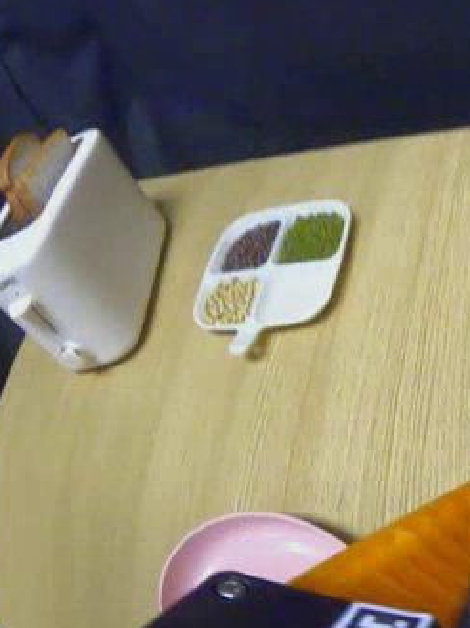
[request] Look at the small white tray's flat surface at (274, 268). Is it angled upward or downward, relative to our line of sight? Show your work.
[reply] Normal (right, down, forward): (-0.51, -0.58, -0.64)
Result: upward
